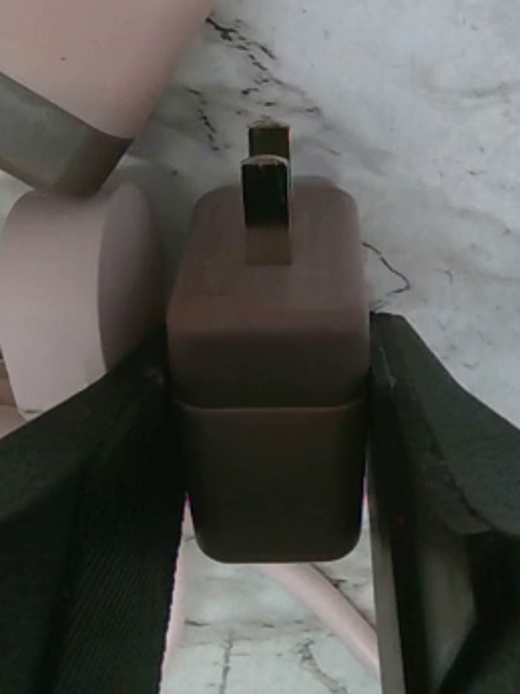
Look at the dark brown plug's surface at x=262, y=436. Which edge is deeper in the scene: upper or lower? lower
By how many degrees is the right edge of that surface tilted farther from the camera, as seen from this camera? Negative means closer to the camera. -3
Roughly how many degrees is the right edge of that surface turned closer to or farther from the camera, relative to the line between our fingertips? 0 degrees
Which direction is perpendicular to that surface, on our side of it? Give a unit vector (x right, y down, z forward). [-0.05, 0.59, -0.81]
